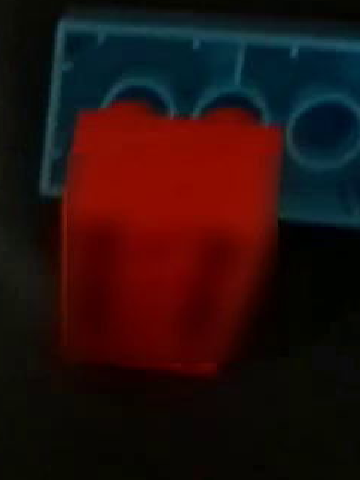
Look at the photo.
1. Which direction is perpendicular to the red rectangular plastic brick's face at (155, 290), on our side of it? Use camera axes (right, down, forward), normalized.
x=-0.06, y=0.84, z=-0.53
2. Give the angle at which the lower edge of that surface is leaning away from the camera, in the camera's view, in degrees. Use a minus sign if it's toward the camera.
60
